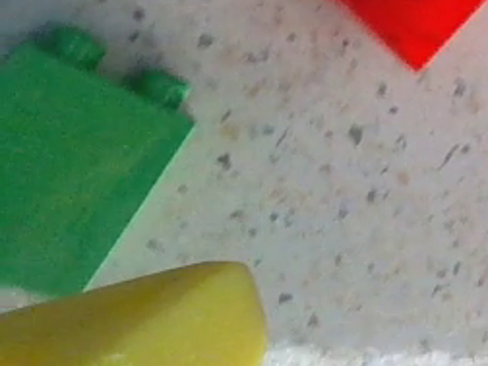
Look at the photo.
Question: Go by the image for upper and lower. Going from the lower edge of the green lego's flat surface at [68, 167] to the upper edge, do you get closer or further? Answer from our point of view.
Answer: Closer

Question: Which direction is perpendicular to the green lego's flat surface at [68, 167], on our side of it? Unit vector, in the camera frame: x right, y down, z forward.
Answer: (0.15, 0.29, -0.94)

